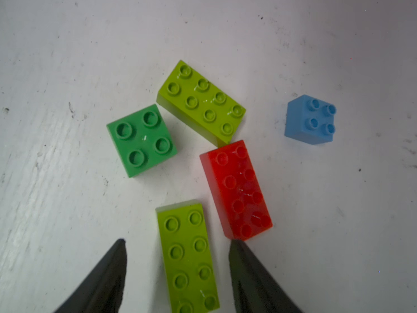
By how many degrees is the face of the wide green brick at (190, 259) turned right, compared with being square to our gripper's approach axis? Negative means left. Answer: 15
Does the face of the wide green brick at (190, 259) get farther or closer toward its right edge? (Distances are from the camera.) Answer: Farther
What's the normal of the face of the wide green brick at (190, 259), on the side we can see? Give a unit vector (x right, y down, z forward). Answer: x=0.37, y=-0.10, z=-0.92
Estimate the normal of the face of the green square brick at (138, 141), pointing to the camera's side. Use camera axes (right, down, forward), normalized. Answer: x=0.37, y=-0.10, z=-0.92
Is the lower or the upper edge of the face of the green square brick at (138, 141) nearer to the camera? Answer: The lower edge
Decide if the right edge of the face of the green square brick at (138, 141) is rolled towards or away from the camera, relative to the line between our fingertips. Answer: Away from the camera
